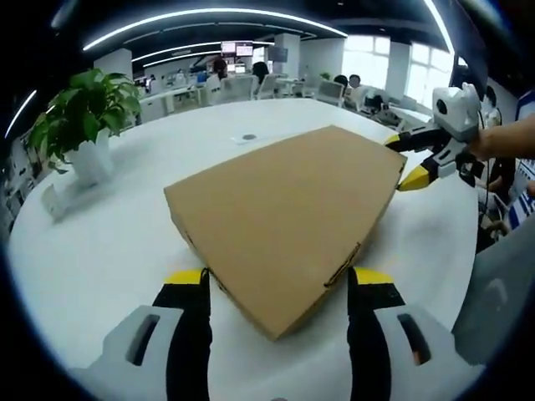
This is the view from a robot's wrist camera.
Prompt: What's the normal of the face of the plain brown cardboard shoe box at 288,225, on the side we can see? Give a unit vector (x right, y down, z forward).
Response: x=0.02, y=-0.73, z=-0.69

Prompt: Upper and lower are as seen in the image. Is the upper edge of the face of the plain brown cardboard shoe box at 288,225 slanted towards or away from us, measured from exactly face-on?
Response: Away

